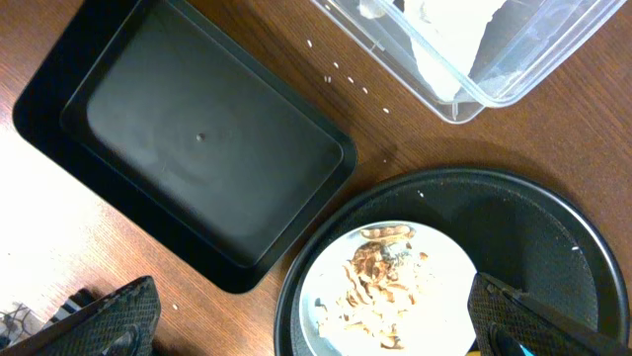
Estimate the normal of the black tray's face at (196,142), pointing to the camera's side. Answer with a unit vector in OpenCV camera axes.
(-0.01, 0.13, -0.99)
